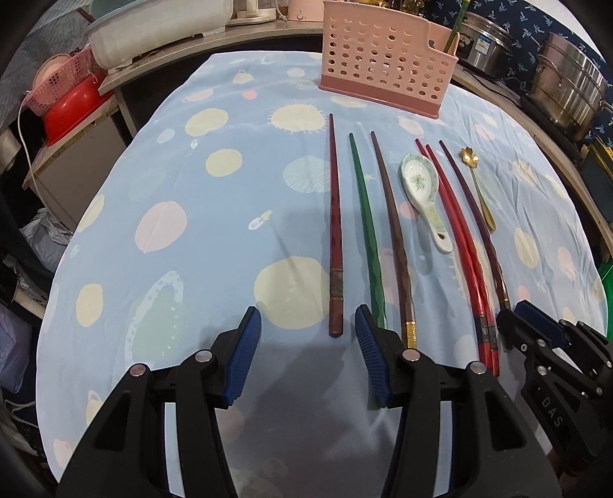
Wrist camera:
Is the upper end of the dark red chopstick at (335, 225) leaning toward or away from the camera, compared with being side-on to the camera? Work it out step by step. Ends: upper (330, 113); lower (336, 337)
Axis, lower to upper (right, down, forward): [0.05, -0.86, 0.51]
Result: away
